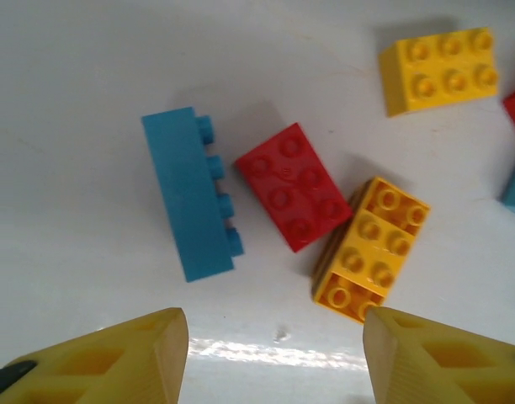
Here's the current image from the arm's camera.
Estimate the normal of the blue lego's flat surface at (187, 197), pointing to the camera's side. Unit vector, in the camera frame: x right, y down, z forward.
(0.13, 0.06, -0.99)

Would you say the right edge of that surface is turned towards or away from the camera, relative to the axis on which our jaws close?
Away from the camera

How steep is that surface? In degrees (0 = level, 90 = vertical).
0°

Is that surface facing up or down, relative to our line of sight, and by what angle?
3° down

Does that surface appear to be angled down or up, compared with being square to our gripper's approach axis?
Up

